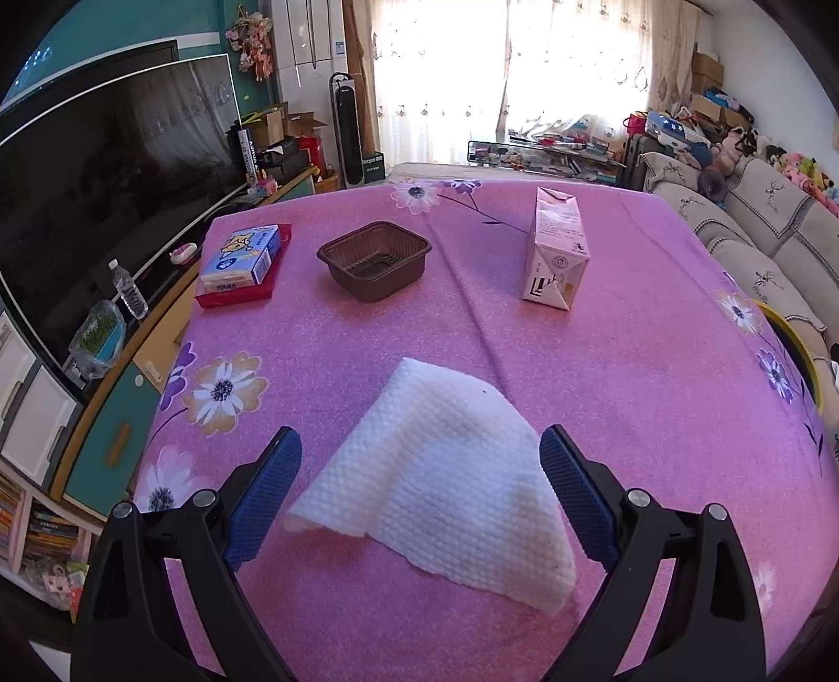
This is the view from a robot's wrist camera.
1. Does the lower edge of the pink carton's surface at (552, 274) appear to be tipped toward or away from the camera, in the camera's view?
away from the camera
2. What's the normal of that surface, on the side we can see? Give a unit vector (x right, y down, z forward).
(-0.31, 0.70, -0.64)
